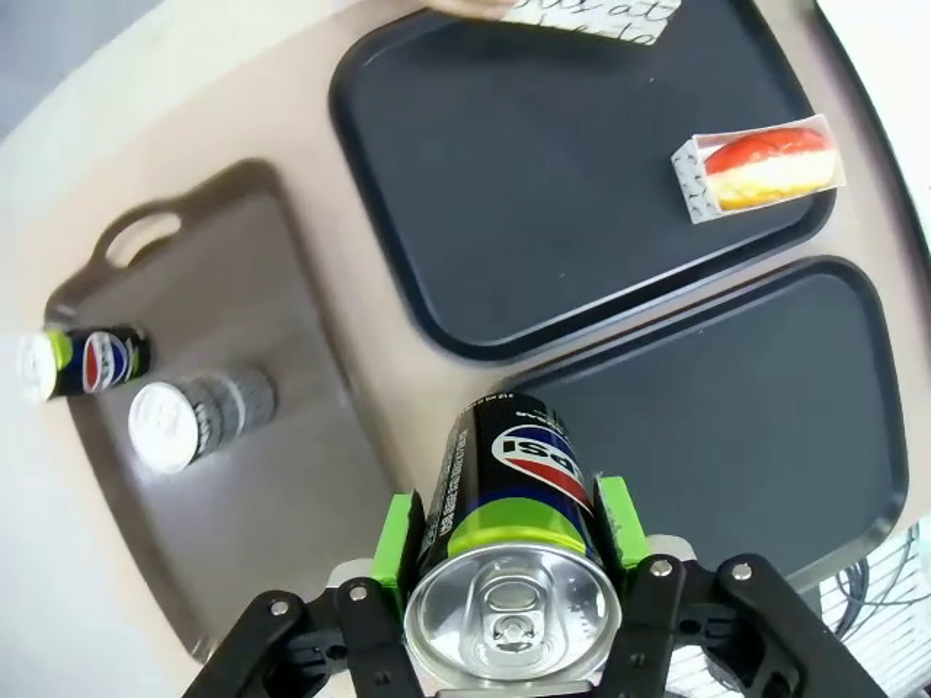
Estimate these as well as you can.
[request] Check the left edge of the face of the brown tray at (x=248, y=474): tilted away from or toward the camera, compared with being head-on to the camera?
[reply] away
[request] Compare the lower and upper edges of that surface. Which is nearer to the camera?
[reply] upper
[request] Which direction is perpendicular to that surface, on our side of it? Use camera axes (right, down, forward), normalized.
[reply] [-0.10, 0.11, -0.99]
